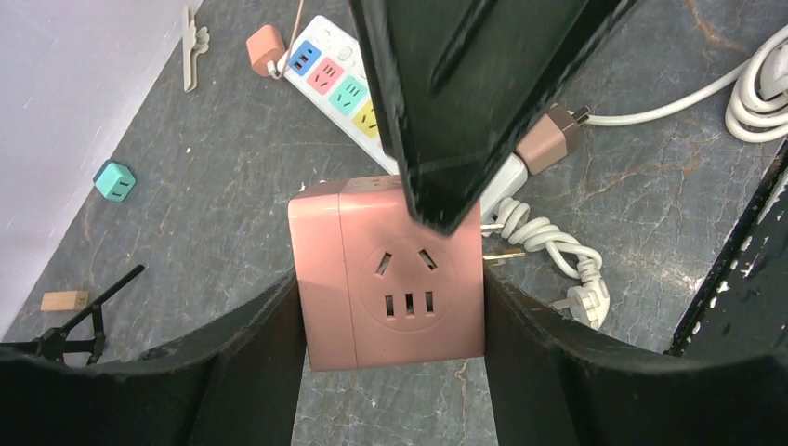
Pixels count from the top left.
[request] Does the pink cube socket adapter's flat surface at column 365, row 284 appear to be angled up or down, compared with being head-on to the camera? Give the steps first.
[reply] Normal (right, down, forward): [0.02, 0.16, -0.99]
Result: Down.
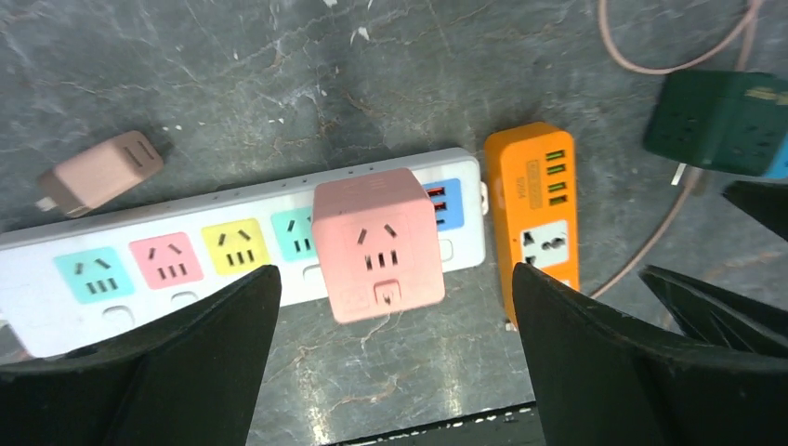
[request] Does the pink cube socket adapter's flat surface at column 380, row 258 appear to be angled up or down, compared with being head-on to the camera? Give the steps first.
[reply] Normal (right, down, forward): [0.15, 0.35, -0.92]
Result: Down.
